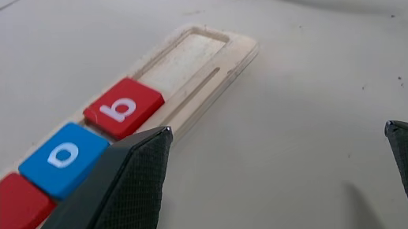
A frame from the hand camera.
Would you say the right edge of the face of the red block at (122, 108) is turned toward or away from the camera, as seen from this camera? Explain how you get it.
Normal (right, down, forward): [-0.18, -0.63, -0.76]
Result: Toward
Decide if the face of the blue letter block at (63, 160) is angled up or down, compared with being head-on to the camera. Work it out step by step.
Normal (right, down, forward): [-0.18, -0.63, -0.75]
Result: Up
